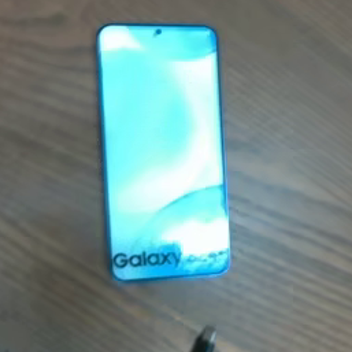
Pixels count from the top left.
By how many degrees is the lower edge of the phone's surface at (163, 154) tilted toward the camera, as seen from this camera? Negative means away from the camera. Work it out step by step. Normal (right, down, forward): [0.11, -0.09, -0.99]
Result: 8
